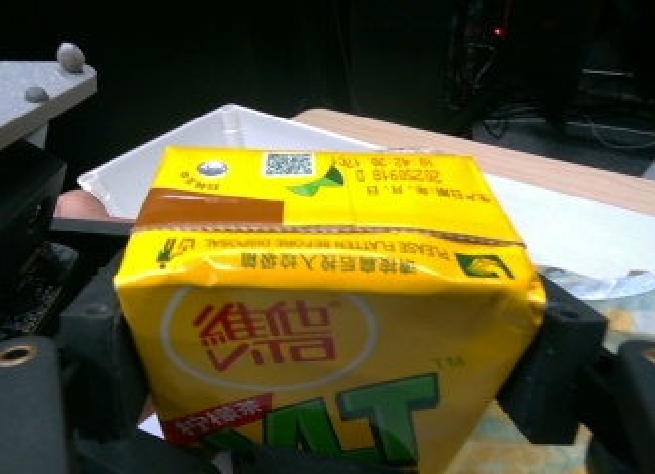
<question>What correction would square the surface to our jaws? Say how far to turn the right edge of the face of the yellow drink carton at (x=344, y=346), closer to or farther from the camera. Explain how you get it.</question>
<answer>Normal (right, down, forward): x=0.09, y=0.55, z=-0.83
Line between the fingertips: x=0.99, y=0.01, z=0.14
Result: turn it farther from the camera by 1 degree</answer>
